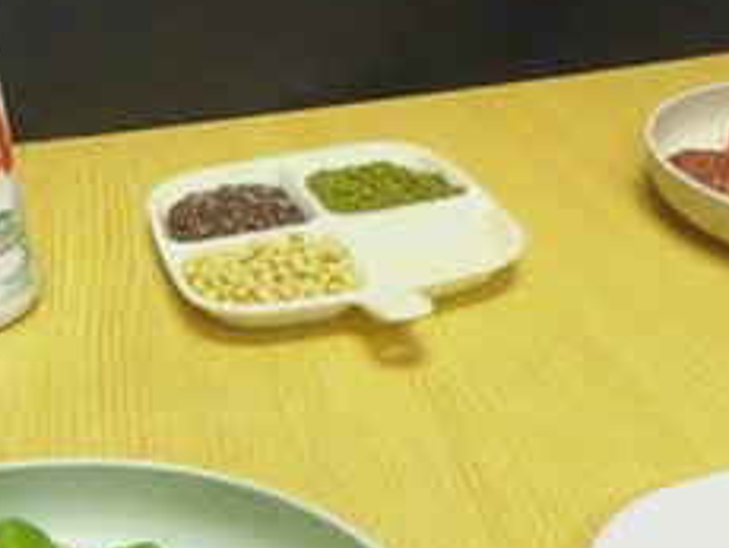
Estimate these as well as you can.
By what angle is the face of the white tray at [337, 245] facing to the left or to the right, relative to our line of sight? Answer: Left by 2°.
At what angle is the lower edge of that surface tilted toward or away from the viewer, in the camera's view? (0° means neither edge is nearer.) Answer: Toward by 59°.
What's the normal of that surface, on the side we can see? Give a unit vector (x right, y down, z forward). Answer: (0.00, -0.84, -0.54)
